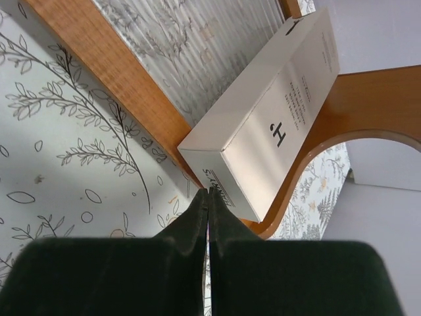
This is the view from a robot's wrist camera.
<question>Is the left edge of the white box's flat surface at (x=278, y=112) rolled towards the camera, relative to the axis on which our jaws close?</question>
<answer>yes</answer>
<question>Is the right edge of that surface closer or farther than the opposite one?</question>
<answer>farther</answer>
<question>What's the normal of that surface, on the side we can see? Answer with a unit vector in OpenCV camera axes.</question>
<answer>x=0.71, y=0.05, z=-0.70</answer>
